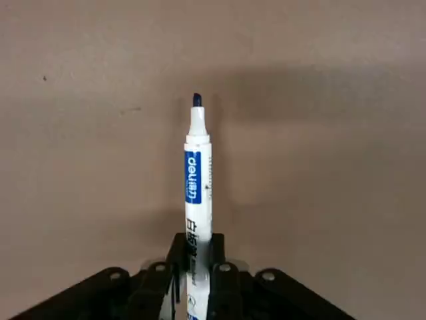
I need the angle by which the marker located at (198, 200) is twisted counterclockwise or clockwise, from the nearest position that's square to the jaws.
CW by 1°.
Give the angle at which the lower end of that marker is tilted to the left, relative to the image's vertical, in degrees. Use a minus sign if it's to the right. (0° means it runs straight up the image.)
0
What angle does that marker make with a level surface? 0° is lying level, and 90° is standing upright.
8°.
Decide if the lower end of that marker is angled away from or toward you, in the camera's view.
Away.
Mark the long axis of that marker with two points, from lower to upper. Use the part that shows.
(198, 319) and (198, 93)
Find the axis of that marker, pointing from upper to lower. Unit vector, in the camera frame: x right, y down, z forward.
(-0.01, 0.99, 0.12)
